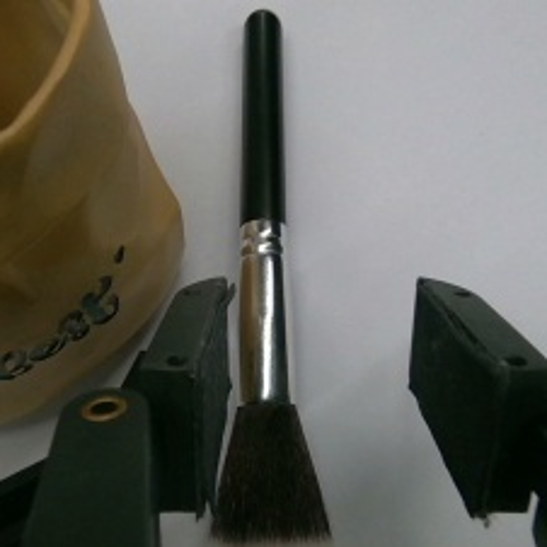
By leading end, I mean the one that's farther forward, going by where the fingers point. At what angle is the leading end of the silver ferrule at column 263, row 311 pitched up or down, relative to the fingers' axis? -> Up by 52 degrees
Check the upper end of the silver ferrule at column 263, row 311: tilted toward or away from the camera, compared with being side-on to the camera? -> Away from the camera
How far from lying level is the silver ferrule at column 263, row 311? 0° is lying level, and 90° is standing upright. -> 0 degrees
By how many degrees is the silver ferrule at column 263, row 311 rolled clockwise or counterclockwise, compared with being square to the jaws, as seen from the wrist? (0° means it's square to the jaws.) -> Counterclockwise by 2 degrees
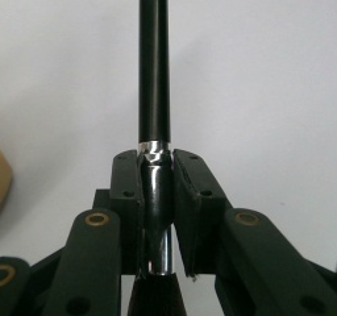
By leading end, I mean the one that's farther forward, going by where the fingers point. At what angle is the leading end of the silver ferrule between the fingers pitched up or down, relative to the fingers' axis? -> Up by 67 degrees
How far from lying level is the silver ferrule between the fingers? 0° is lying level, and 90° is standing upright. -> 10 degrees
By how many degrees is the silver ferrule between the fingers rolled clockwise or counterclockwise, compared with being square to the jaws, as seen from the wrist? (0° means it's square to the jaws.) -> 0 degrees
